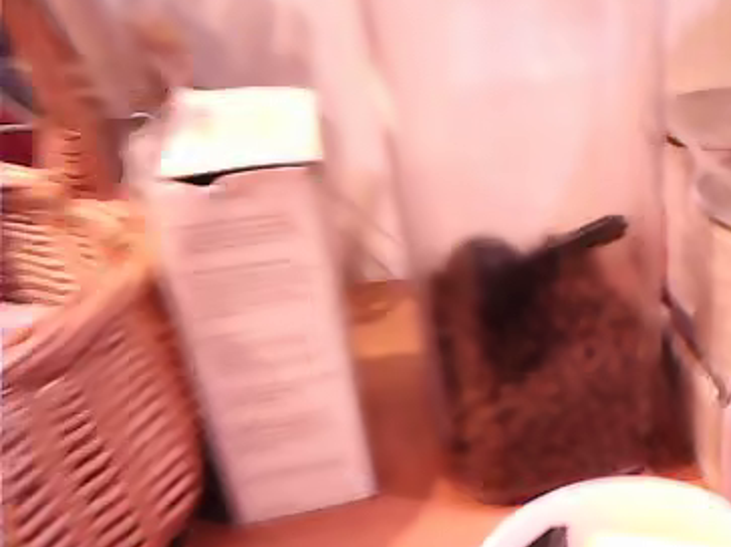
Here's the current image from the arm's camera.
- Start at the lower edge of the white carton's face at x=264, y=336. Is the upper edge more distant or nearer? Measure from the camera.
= Nearer
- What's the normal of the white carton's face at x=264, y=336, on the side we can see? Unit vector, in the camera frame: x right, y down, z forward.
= (0.10, 0.41, -0.90)
